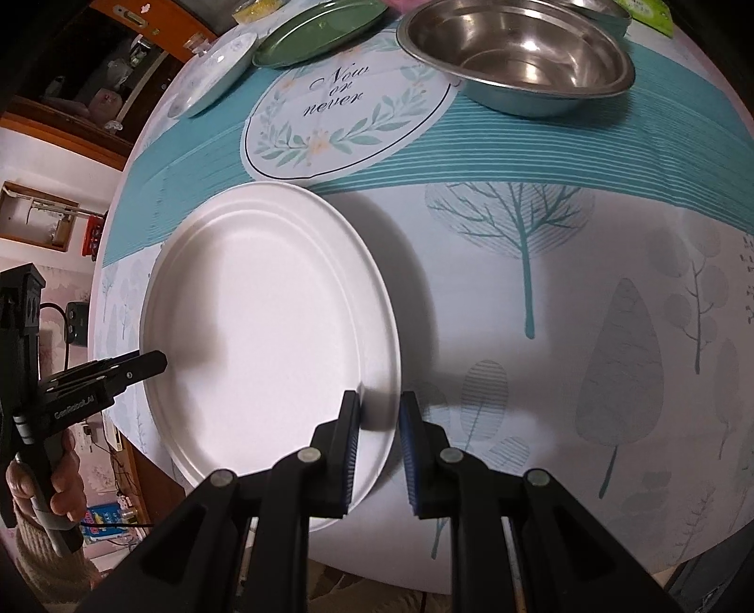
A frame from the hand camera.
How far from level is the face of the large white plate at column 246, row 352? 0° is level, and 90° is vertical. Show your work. Normal (right, down, forward): (-0.31, -0.10, -0.95)
Up: (-0.33, -0.13, -0.93)
Result: 2 degrees
